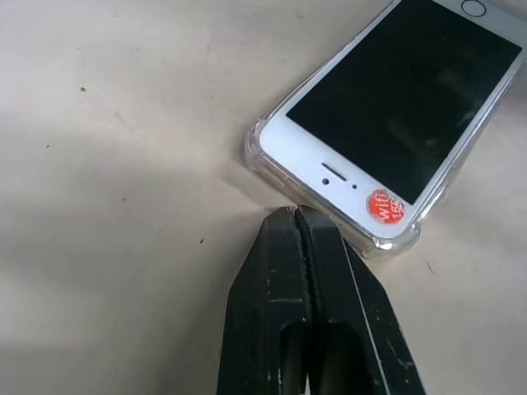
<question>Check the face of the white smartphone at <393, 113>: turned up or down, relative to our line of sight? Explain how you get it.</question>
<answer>Normal (right, down, forward): (0.07, -0.40, -0.92)
Result: Up.</answer>
